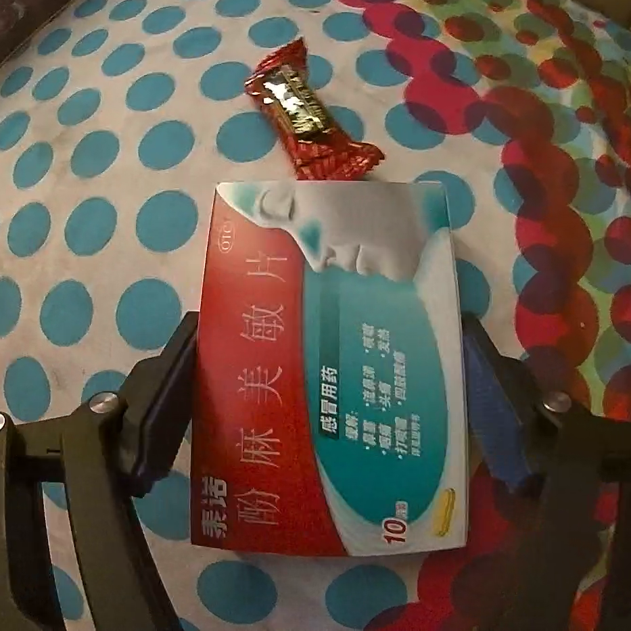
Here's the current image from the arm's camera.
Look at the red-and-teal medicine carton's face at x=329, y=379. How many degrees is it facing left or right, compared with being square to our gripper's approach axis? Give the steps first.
Normal (right, down, forward): (-0.02, -0.25, -0.97)
Fingers: (0.03, -0.49, 0.87)
Result: right by 1°
